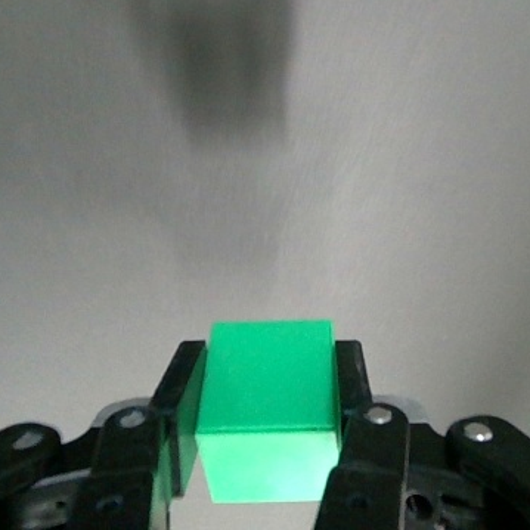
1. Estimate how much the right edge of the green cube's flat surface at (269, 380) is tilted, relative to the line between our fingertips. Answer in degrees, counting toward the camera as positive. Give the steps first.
Normal (right, down, forward): [-0.06, -0.73, -0.68]
Line between the fingertips: [1.00, -0.01, -0.08]
Result: 0
